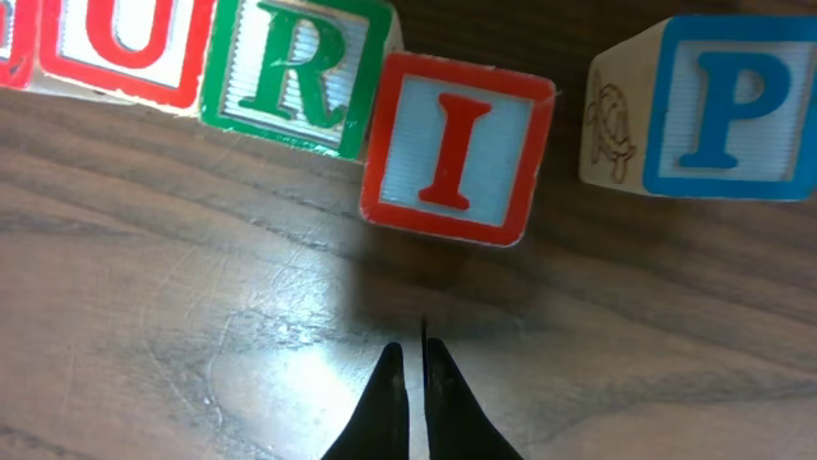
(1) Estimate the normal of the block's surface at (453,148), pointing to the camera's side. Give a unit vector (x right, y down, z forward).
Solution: (-0.05, 0.19, -0.98)
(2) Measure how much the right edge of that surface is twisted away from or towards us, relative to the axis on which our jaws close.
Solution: Towards us by 3 deg
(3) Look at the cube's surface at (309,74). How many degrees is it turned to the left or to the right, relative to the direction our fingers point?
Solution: To the left by 3 deg
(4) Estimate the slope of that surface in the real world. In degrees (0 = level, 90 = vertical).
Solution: 1 deg
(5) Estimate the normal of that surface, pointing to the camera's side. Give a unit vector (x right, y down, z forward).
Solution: (-0.05, 0.20, -0.98)
